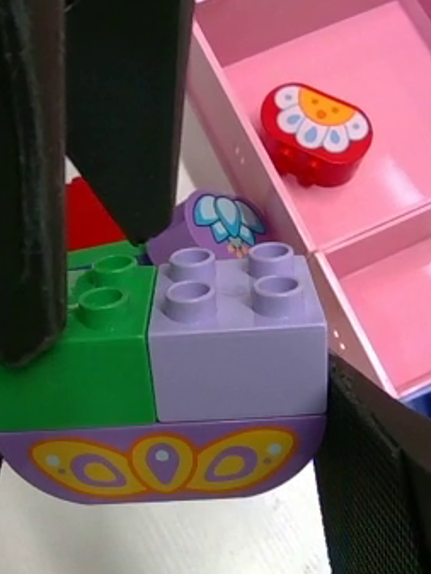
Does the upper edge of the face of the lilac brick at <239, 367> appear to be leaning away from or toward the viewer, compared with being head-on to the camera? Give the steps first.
Normal (right, down, forward): (0.01, 0.33, -0.94)
Result: Toward
